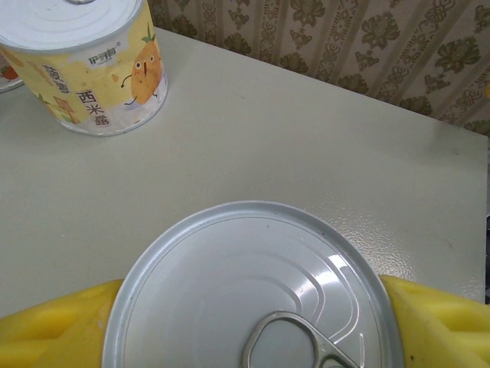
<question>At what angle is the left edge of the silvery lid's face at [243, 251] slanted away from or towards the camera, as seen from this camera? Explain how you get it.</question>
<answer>Normal (right, down, forward): [0.02, -0.52, -0.86]
Result: 1° towards.</answer>
